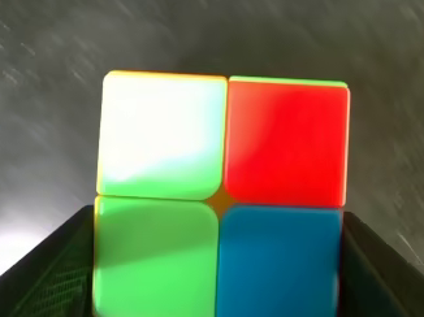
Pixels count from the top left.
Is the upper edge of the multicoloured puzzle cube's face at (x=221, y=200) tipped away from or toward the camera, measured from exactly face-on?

toward

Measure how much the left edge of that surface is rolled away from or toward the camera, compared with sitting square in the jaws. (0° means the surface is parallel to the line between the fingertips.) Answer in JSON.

{"direction": "away", "degrees": 1}

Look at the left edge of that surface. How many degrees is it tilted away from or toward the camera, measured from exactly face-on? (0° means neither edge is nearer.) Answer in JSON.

{"direction": "away", "degrees": 1}

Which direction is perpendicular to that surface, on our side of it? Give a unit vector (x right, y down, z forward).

x=-0.04, y=0.09, z=-1.00

